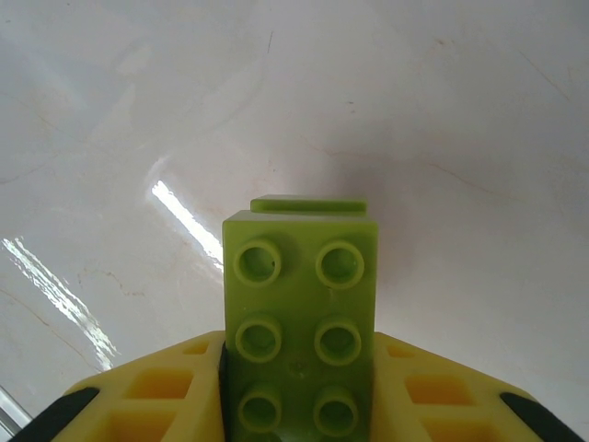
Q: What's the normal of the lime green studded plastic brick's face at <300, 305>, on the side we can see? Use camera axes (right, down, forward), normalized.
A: (-0.05, 0.12, -0.99)
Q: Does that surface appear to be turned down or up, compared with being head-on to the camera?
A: Down.
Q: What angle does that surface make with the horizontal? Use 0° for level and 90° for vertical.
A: 8°.
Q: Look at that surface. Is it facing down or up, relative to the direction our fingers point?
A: Up.
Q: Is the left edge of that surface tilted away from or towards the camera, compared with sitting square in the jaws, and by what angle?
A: Away by 3°.
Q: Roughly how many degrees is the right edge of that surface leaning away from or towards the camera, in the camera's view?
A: Towards by 2°.
